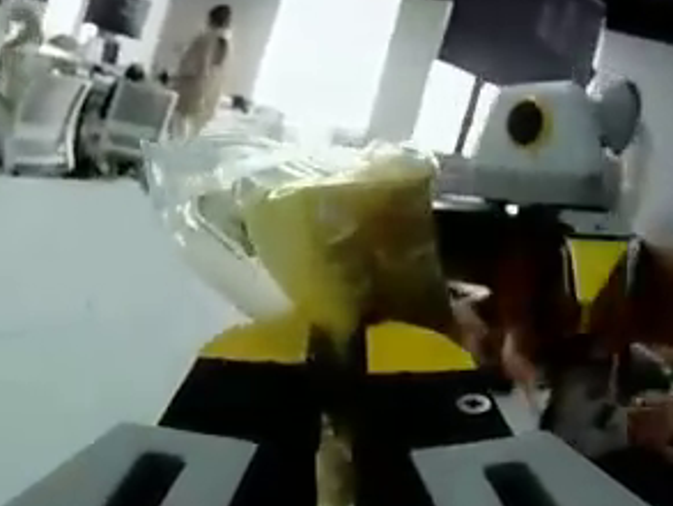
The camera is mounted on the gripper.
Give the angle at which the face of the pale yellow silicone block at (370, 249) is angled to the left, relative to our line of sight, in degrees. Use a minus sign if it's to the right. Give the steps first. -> Normal (right, down, forward): x=0.44, y=-0.03, z=-0.90
Result: -30
